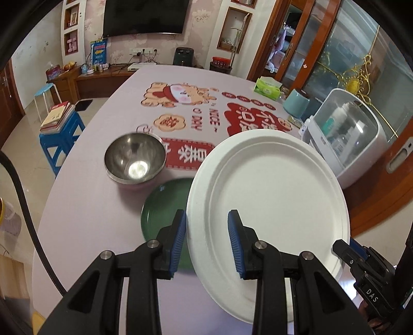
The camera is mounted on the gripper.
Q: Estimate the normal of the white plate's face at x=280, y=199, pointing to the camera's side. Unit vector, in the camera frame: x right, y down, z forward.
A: x=0.12, y=-0.47, z=-0.88
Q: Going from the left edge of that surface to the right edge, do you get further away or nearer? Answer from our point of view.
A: Further away
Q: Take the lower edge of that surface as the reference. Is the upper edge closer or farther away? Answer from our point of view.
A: Farther away
